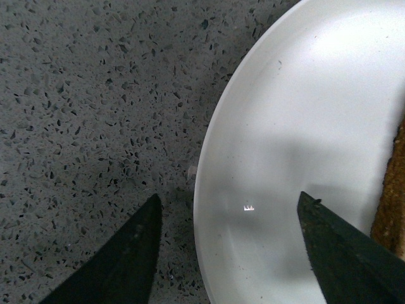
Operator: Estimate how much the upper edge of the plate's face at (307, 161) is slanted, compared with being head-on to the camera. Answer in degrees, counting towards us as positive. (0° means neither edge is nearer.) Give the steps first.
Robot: Normal (right, down, forward): (0.11, 0.03, -0.99)
Result: 4
